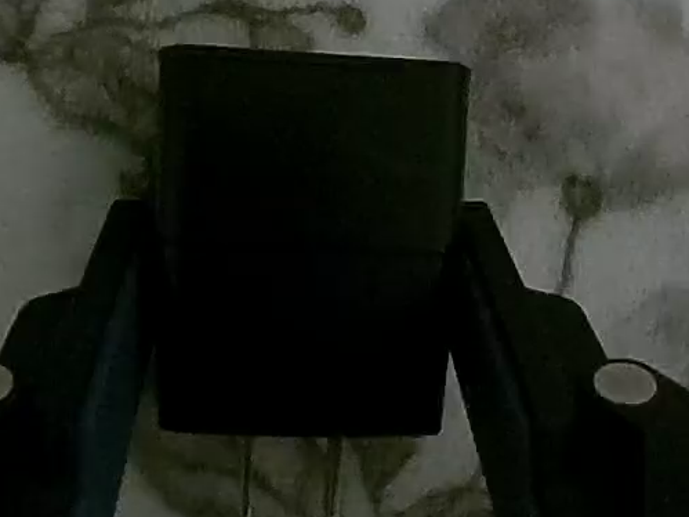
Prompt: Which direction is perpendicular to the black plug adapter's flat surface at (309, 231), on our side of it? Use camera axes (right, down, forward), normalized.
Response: [0.11, 0.24, -0.96]

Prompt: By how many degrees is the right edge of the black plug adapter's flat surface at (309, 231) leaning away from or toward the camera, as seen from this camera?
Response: Away by 4 deg.

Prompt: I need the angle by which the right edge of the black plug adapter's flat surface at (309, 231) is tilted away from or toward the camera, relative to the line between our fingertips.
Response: Away by 2 deg.

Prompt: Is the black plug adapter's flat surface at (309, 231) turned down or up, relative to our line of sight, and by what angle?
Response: Down by 12 deg.

